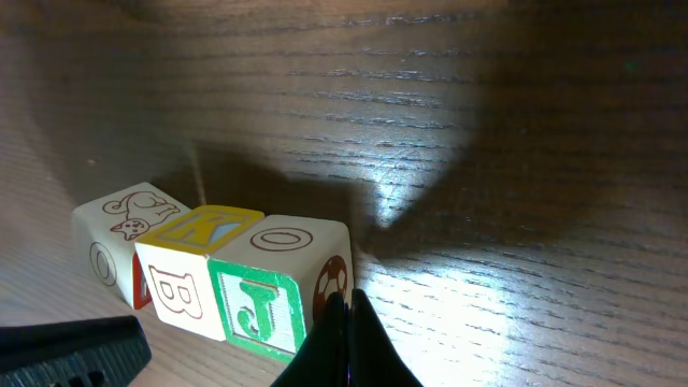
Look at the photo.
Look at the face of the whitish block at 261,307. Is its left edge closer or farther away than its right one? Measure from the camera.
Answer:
farther away
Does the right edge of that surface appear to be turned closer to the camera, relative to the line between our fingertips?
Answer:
yep
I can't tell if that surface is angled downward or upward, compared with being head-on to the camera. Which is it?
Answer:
down
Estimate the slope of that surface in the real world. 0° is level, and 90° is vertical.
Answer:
2°
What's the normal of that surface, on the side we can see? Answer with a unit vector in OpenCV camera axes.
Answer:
x=-0.39, y=0.34, z=-0.86
